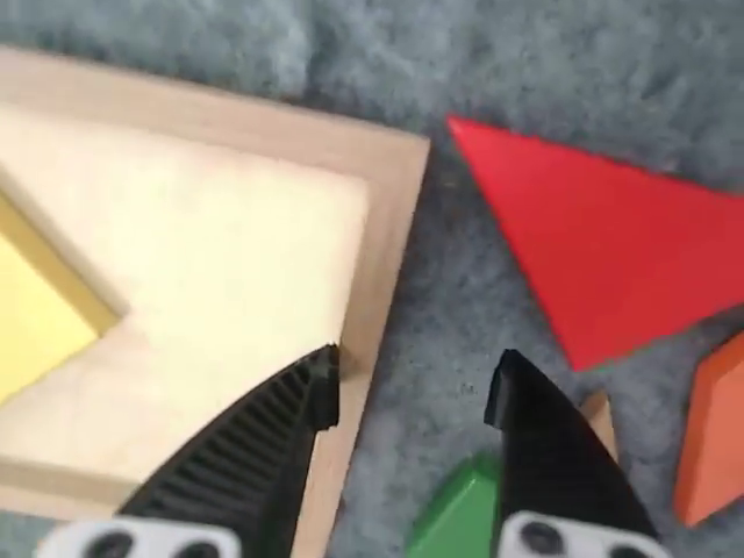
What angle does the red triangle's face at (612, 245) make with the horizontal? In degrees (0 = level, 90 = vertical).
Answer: 1°
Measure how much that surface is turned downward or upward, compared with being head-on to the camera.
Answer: down by 20°
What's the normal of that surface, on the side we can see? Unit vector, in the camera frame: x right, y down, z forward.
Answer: (-0.01, 0.38, -0.93)
